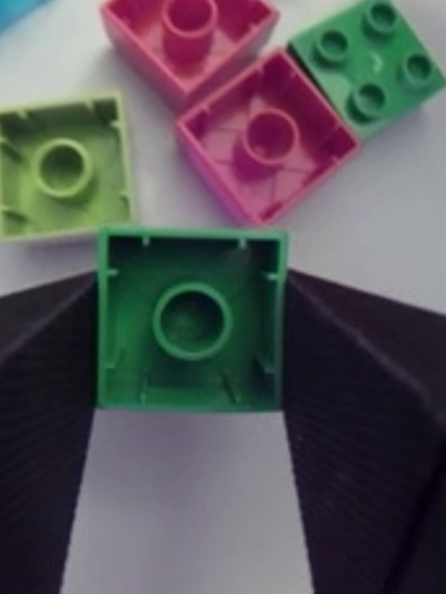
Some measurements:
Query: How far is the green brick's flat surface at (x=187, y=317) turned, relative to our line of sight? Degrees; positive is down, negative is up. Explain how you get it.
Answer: Normal (right, down, forward): (0.07, 0.11, -0.99)
Result: 8
